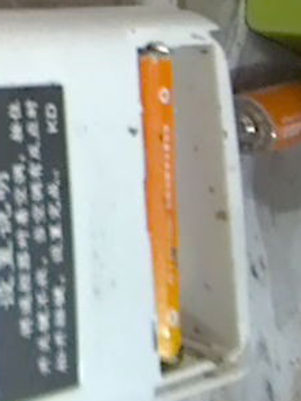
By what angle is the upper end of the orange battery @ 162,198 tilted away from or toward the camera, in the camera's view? 6° toward
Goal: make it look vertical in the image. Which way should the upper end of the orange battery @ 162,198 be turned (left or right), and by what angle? turn it 3° right
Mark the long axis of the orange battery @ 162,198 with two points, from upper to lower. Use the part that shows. 154,45 and 170,366
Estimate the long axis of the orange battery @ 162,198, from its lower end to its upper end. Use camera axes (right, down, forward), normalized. x=0.05, y=-0.99, z=-0.11
